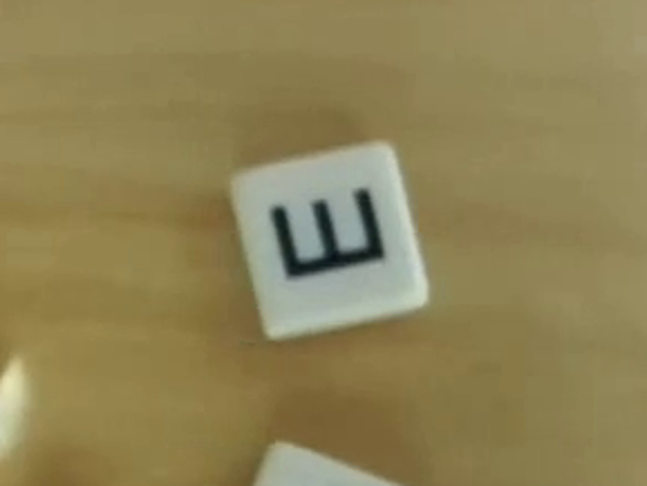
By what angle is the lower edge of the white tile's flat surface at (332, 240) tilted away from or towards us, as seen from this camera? 20 deg towards.
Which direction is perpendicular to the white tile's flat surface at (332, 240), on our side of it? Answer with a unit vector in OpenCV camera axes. [0.04, -0.33, -0.94]
